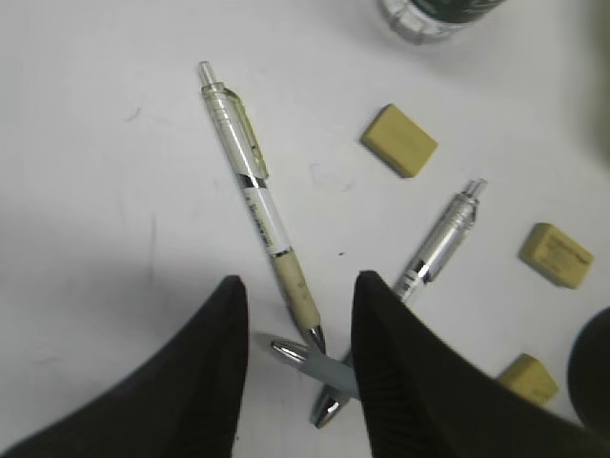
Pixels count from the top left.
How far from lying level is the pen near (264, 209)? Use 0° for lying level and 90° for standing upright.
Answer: 3°
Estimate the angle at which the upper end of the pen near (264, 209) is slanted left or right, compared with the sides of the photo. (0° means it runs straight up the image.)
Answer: 20° left
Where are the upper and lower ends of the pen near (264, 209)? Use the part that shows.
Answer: (208, 59) and (318, 355)
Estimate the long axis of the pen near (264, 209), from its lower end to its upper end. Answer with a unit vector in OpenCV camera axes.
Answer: x=-0.35, y=-0.94, z=-0.06
